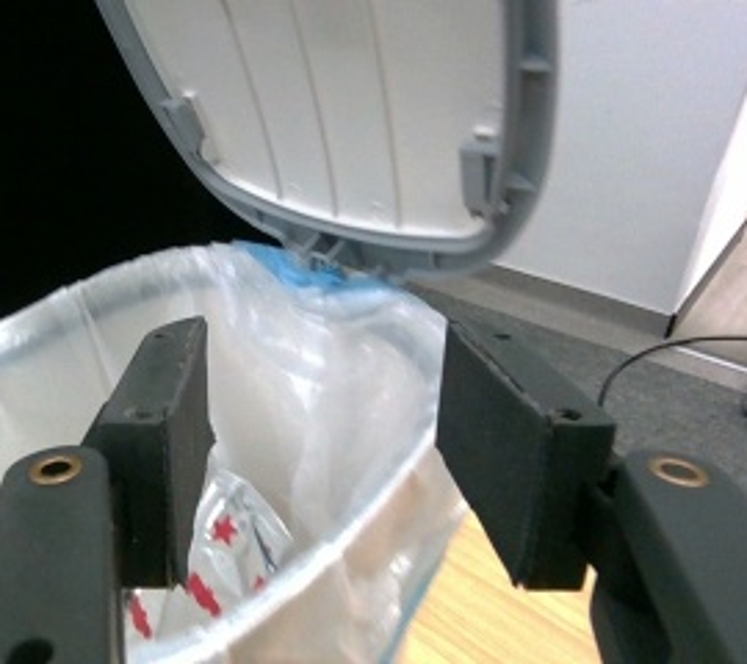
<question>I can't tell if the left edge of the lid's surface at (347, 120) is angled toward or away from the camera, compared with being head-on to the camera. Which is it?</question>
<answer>away from the camera</answer>
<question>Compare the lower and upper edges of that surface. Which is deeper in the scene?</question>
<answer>the lower edge</answer>
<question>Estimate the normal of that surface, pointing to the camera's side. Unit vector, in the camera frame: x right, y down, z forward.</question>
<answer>x=-0.54, y=0.67, z=-0.51</answer>
